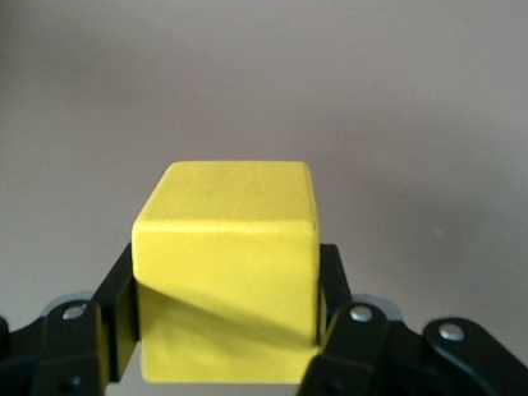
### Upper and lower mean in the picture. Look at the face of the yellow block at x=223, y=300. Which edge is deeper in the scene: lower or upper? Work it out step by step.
Normal (right, down, forward): [-0.03, 0.36, -0.93]
Result: lower

